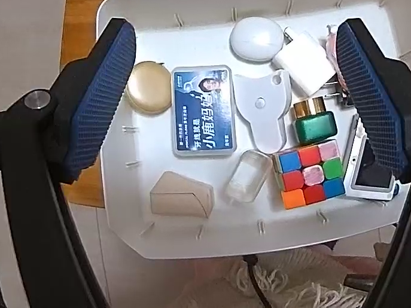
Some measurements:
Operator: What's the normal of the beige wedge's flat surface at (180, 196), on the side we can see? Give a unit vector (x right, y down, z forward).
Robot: [-0.08, 0.05, -1.00]
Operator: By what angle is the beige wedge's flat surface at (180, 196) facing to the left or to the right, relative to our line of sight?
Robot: 8 degrees to the left
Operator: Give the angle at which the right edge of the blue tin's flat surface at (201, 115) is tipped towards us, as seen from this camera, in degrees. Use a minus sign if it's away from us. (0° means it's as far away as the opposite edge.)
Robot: 7
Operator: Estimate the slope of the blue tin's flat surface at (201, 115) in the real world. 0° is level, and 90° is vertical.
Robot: 1 degree
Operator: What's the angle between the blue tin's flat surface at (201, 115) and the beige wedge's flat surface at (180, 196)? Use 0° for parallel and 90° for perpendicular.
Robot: 2 degrees
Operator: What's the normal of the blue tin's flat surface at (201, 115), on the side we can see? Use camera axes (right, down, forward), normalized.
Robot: [-0.11, 0.07, -0.99]
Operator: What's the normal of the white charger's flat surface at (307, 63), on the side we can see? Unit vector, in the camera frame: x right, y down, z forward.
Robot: [-0.14, 0.08, -0.99]
